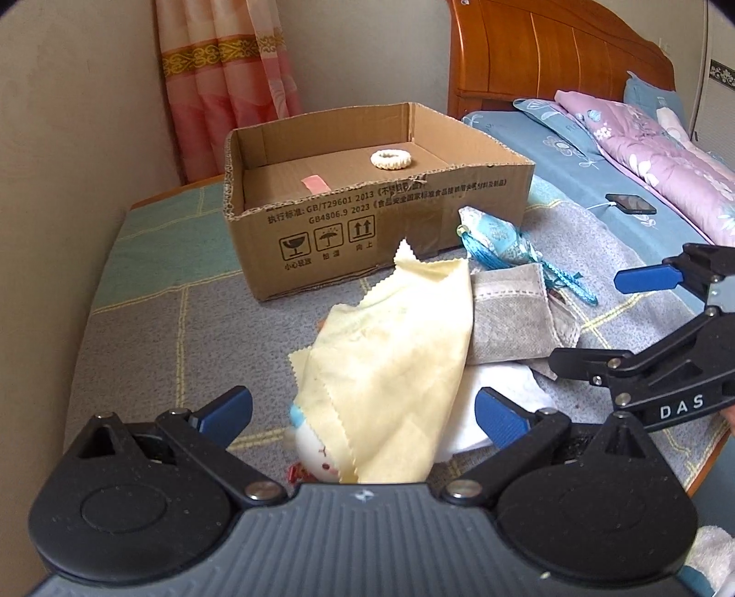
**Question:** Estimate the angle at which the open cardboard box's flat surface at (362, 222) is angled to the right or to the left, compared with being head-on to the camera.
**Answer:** right by 24 deg

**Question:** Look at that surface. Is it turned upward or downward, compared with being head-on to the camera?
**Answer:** down

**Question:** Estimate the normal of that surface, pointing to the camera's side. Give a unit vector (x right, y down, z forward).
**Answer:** (0.37, 0.66, -0.66)

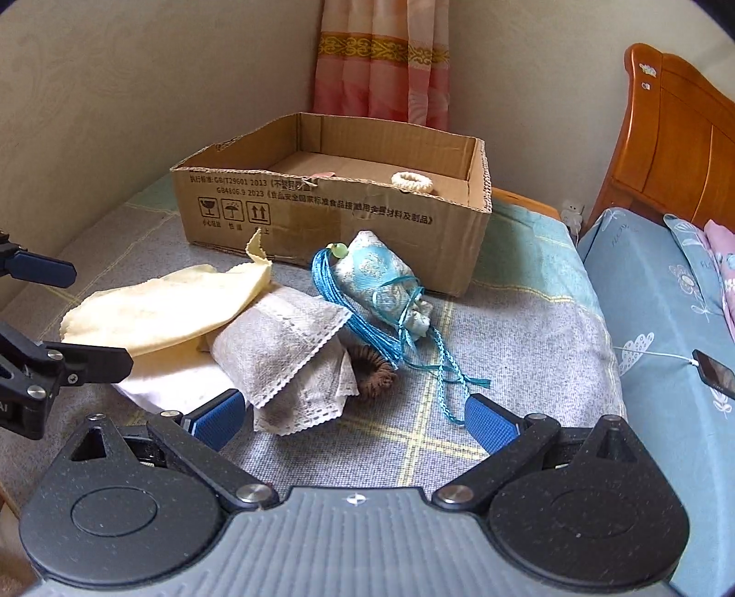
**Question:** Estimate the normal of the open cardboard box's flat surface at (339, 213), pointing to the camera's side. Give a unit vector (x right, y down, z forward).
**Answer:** (-0.25, 0.62, -0.74)

